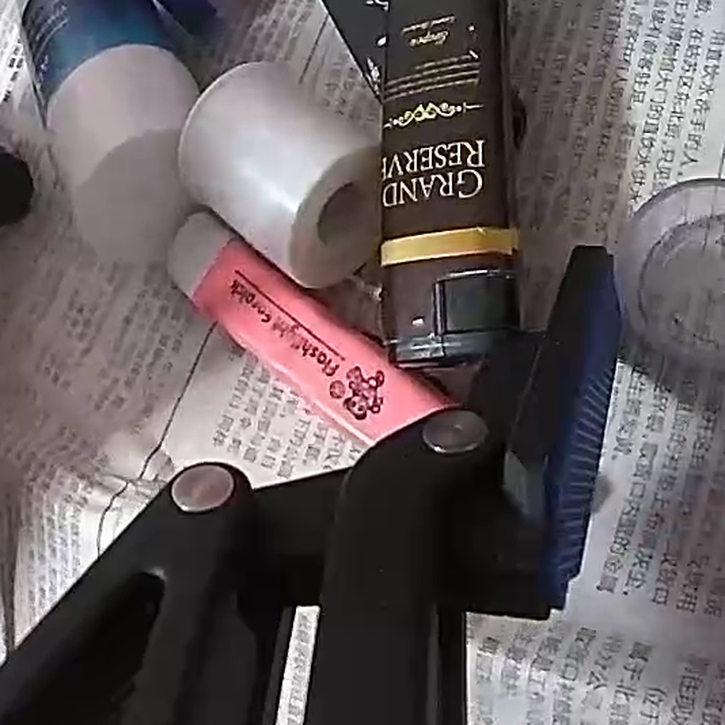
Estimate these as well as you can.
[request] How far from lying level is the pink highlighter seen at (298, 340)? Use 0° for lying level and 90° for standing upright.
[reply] 0 degrees
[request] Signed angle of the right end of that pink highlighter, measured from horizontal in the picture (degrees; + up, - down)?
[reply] -39
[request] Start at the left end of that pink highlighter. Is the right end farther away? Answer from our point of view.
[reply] no
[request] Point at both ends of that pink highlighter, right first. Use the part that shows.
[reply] (428, 438) and (176, 233)
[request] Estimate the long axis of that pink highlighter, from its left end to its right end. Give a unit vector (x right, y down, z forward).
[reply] (0.70, 0.50, -0.51)
